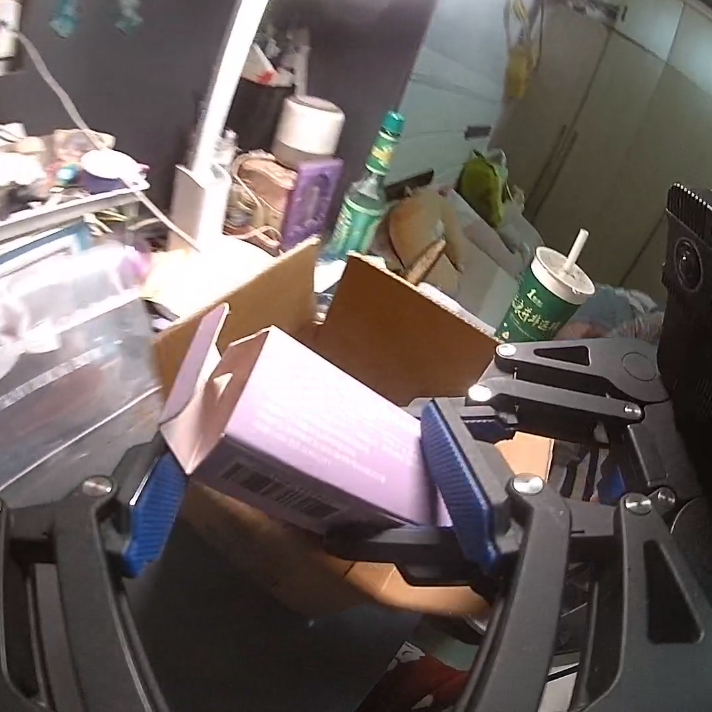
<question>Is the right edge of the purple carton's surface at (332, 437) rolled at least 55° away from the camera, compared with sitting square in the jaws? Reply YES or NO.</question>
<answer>NO</answer>
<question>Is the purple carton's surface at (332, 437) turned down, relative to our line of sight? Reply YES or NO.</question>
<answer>NO</answer>
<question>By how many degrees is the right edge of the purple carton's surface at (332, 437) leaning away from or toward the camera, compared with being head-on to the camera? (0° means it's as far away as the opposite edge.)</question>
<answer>Away by 39°</answer>
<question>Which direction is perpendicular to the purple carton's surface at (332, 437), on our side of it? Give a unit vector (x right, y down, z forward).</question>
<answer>[0.63, -0.47, -0.62]</answer>
